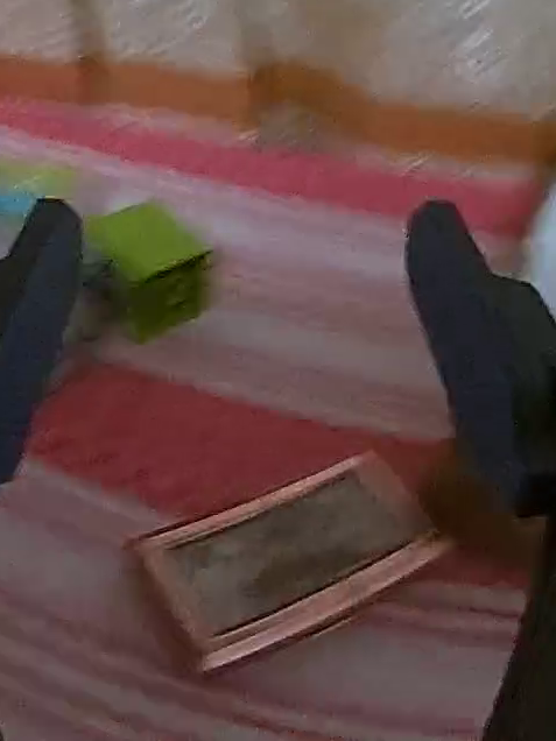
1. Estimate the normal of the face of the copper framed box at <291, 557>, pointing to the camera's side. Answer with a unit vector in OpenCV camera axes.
x=0.11, y=-0.65, z=-0.75
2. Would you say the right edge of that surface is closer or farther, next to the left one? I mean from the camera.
Farther
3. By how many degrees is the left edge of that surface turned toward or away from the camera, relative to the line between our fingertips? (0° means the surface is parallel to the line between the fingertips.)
Toward by 4 degrees
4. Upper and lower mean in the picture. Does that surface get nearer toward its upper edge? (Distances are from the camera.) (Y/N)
N
